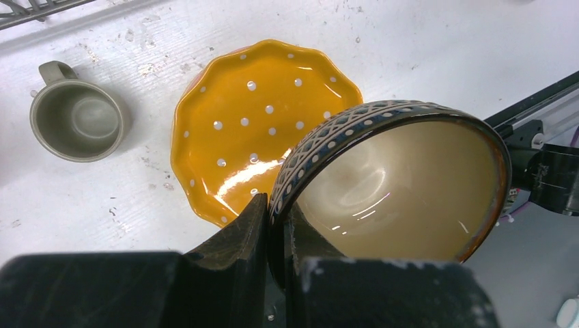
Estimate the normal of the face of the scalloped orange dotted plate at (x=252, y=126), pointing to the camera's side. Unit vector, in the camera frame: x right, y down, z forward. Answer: (0.25, 0.24, -0.94)
